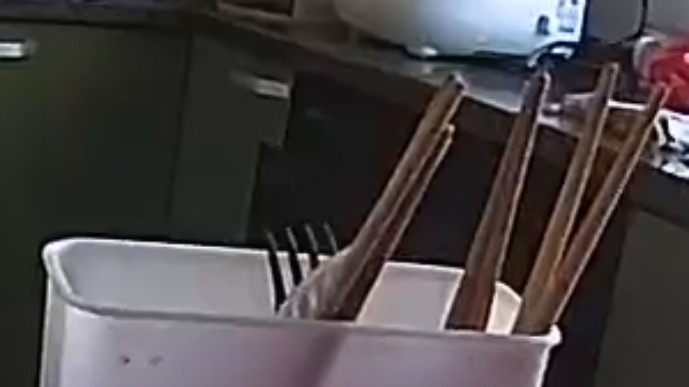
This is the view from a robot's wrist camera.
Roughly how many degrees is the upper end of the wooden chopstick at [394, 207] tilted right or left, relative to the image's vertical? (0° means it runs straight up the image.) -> Right by 29 deg.
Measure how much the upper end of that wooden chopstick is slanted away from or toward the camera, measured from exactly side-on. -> Toward the camera by 6 deg.
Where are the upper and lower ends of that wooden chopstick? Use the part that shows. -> [458, 89] and [328, 324]
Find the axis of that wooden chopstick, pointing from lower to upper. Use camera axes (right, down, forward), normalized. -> x=0.48, y=-0.87, z=-0.12
